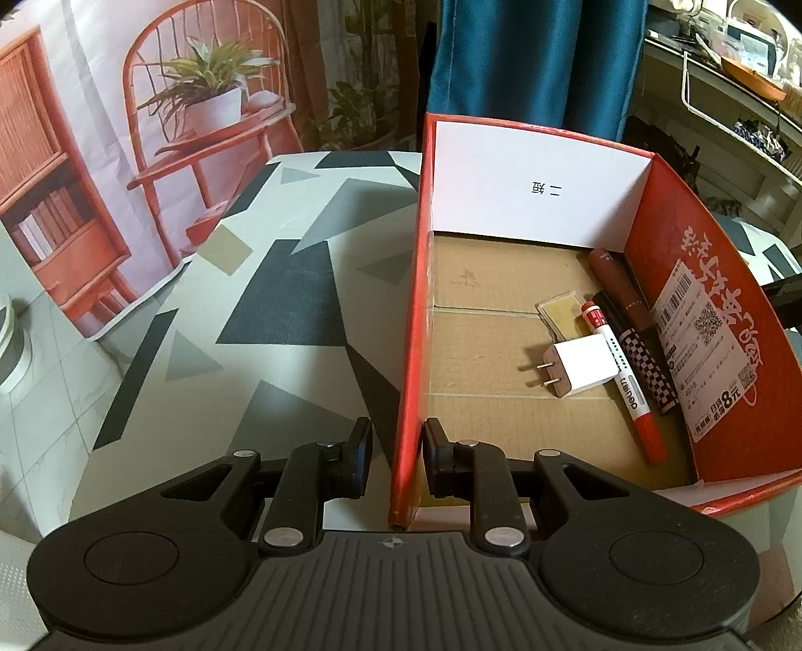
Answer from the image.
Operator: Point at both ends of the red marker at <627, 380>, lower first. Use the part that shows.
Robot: <659, 463> and <589, 300>
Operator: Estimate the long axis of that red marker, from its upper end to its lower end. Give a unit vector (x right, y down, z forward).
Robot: [0.17, 0.81, -0.56]
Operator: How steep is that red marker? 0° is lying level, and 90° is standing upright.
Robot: 5 deg
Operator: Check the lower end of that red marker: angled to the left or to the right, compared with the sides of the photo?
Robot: right
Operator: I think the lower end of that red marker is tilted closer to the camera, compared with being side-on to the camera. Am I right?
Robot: yes
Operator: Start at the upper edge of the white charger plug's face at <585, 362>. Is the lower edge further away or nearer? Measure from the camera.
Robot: nearer
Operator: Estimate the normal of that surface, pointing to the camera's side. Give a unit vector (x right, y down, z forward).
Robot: [0.06, -0.48, -0.87]
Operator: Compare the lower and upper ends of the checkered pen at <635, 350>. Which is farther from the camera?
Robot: upper
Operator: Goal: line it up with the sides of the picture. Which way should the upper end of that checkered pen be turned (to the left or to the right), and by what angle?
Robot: turn it right by 33 deg
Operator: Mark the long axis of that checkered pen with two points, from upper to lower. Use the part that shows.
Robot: <596, 293> and <670, 409>
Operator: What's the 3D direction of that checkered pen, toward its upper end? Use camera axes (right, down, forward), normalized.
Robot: [-0.27, -0.75, 0.61]
